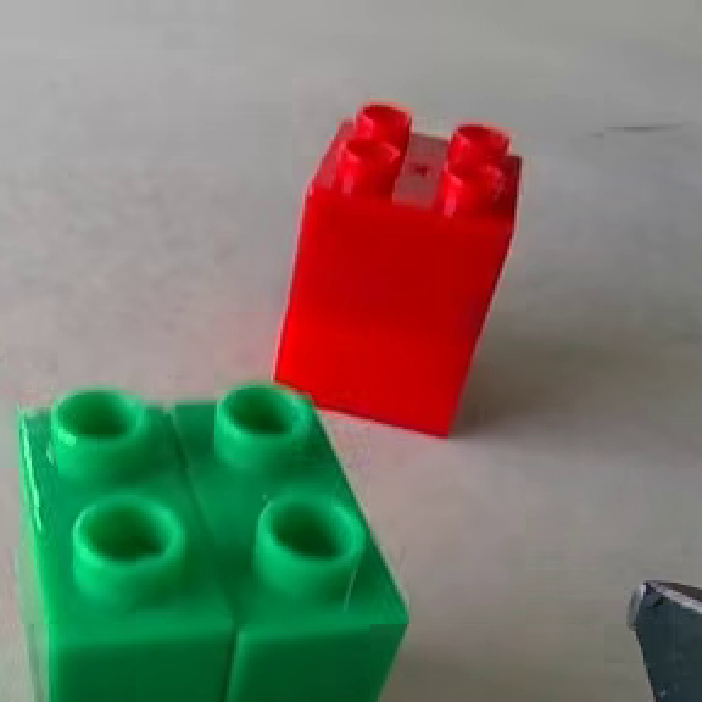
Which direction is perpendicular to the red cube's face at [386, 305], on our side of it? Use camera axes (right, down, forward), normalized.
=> x=-0.16, y=0.43, z=-0.89
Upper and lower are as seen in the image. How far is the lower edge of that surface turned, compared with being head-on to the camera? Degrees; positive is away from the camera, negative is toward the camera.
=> 23
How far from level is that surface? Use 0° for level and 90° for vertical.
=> 86 degrees
